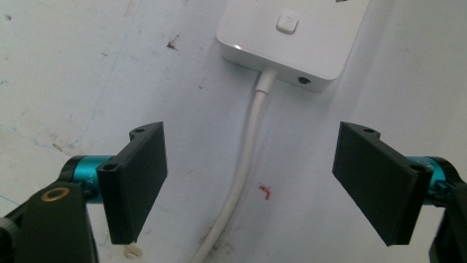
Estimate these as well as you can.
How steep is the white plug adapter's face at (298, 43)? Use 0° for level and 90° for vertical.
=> 1 degree
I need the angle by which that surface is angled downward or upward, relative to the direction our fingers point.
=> upward by 23 degrees
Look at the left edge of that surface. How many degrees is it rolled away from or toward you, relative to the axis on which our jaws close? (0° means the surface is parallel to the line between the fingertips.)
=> away from me by 5 degrees
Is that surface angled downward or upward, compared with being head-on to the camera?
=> upward
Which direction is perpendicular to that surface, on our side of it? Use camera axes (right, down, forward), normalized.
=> (-0.08, -0.11, -0.99)
